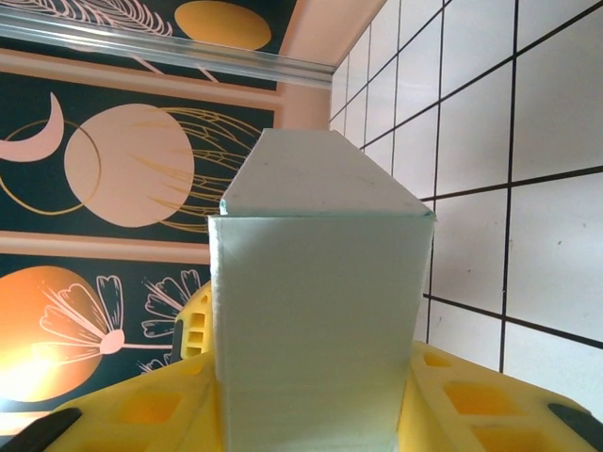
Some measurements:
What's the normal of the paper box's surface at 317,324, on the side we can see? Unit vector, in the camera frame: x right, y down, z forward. (0.07, 0.34, -0.94)
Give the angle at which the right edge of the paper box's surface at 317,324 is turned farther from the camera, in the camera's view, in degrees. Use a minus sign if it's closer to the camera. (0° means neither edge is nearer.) 7
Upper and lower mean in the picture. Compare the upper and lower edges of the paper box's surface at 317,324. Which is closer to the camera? Upper.
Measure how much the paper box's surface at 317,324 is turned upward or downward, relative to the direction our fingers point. 6 degrees up.
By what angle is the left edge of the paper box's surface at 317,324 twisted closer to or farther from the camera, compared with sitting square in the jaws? 4 degrees closer.
